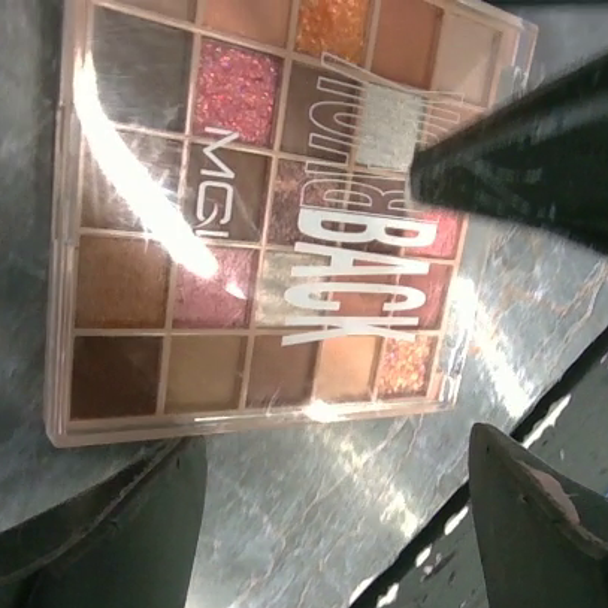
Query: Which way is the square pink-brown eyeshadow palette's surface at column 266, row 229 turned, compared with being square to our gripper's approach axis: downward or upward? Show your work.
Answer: Normal (right, down, forward): (0.50, 0.26, -0.82)
Fingers: (0.03, -0.71, 0.70)
Result: upward
